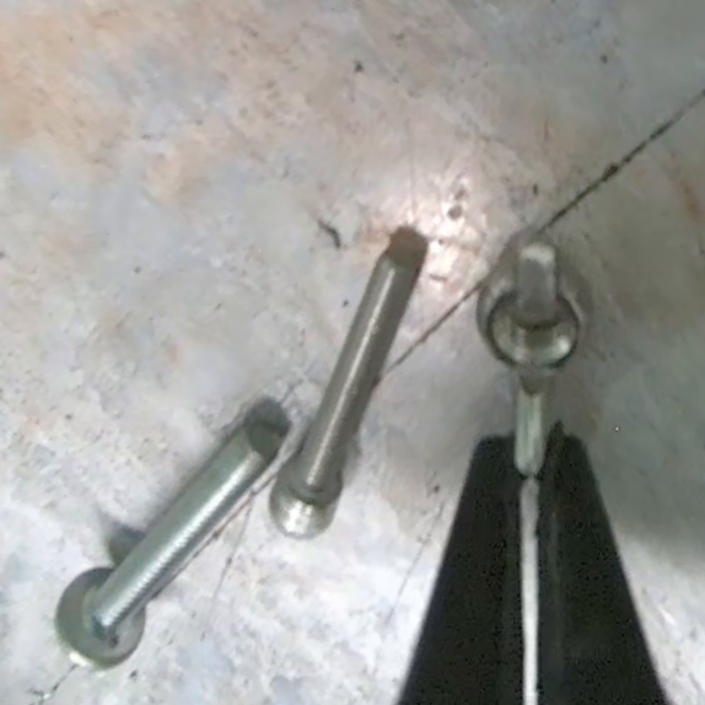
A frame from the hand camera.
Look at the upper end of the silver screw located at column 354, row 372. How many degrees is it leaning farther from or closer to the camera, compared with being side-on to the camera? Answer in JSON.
{"direction": "closer", "degrees": 41}
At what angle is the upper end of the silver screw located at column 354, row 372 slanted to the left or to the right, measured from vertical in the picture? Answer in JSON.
{"direction": "right", "degrees": 22}
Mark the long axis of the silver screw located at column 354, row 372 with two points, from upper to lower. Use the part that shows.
column 412, row 229 and column 289, row 536
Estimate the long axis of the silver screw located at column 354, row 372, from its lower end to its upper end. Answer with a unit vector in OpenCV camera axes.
x=0.30, y=-0.71, z=-0.63
